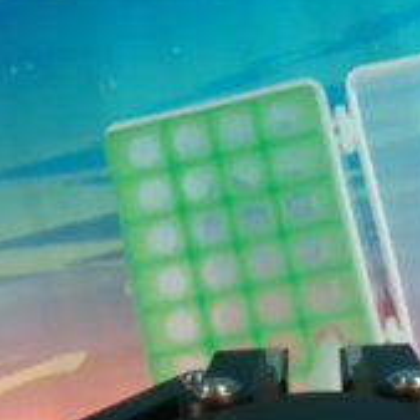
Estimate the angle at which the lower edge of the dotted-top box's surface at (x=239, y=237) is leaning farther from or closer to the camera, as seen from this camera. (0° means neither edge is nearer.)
3° farther.

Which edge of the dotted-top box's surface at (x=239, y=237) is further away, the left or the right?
Left.

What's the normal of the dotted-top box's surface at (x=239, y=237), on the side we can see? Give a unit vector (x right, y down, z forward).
(-0.19, 0.02, -0.98)

